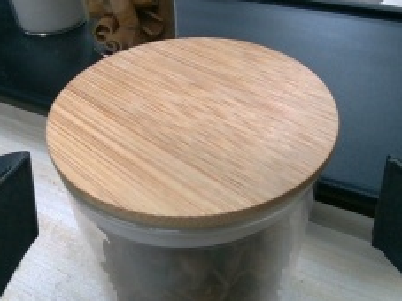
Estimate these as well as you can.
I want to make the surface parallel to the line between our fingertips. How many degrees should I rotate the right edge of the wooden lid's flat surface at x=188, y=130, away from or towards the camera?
Turn it 4° away from the camera.
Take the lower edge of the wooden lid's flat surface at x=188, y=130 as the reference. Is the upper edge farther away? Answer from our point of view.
Yes.
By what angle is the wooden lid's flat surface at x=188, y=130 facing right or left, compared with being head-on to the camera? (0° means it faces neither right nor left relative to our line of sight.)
3° left.
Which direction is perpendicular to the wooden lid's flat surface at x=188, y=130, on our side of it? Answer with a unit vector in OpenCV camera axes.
(-0.01, -0.72, -0.69)
